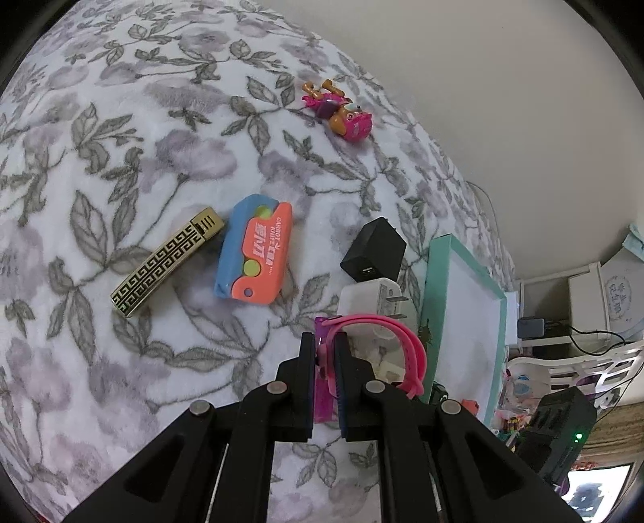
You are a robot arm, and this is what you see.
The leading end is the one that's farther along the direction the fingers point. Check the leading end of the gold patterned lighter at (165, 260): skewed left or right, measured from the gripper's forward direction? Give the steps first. Ends: right (218, 214); left (118, 310)
Axis, left to right (right, down, forward): x=0.55, y=-0.64, z=0.53
Fingers: x=-0.01, y=-0.20, z=0.98
Result: Right.
